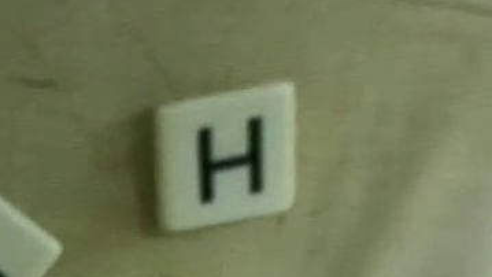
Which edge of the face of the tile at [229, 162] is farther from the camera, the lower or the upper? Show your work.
Normal (right, down, forward): x=0.36, y=0.12, z=-0.92
Result: the lower edge
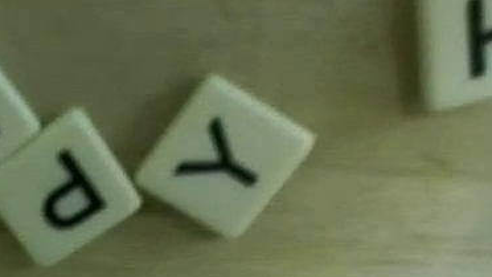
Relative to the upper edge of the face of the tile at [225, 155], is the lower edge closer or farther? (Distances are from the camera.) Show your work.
Normal (right, down, forward): x=0.24, y=0.24, z=-0.94
Result: farther
